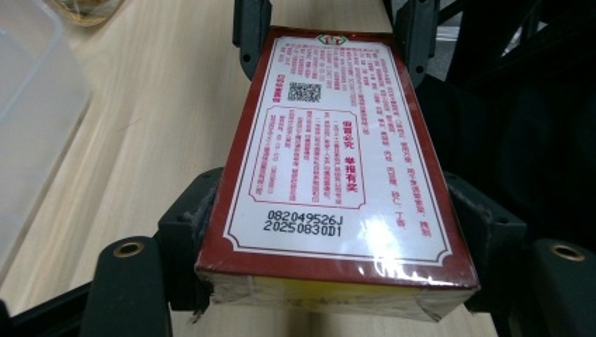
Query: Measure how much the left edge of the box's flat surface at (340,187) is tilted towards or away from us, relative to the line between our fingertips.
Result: towards us by 2°
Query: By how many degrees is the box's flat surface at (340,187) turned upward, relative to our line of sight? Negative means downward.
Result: 35
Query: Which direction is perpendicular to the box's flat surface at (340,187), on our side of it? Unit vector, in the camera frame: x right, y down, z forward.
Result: (0.03, -0.62, -0.79)
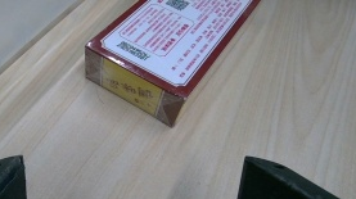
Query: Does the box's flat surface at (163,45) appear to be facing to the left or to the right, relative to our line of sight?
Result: to the right
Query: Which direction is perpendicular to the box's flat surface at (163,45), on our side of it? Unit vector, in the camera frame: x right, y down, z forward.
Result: (0.26, -0.62, -0.74)
